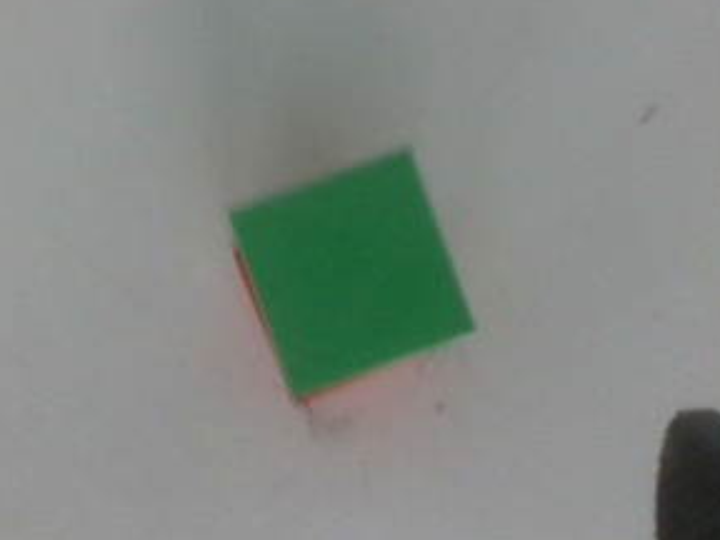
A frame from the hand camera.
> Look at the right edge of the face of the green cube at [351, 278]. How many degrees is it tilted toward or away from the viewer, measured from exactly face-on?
Away by 3°.
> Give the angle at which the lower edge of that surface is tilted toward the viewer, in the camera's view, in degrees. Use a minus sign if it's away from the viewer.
3
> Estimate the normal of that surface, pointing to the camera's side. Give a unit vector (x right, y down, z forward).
[0.06, -0.07, -1.00]
